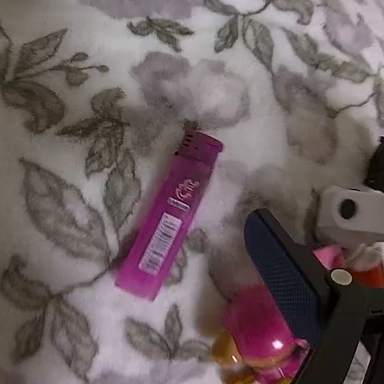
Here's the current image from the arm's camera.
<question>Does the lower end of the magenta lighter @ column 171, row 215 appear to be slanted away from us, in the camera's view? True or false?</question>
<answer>False</answer>
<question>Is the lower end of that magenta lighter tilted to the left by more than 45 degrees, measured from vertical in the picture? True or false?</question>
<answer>False</answer>
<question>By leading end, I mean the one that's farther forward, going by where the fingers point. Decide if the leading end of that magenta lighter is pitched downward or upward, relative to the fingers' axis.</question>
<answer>Up</answer>
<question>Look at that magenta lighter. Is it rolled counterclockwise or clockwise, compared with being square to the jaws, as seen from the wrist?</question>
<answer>CW</answer>
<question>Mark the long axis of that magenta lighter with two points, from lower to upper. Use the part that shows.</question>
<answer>column 132, row 294 and column 205, row 134</answer>
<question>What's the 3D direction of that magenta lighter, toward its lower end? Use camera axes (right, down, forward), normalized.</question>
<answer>[-0.38, 0.90, -0.23]</answer>
